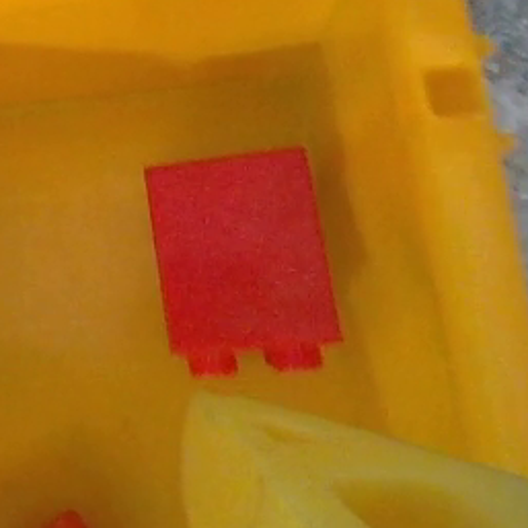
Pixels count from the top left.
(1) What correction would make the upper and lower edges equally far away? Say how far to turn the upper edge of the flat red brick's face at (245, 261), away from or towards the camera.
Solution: Turn it towards the camera by 3°
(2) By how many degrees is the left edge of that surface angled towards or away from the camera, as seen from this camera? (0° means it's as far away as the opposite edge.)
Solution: Towards by 5°
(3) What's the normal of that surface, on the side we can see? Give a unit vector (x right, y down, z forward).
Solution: [0.10, -0.05, -0.99]
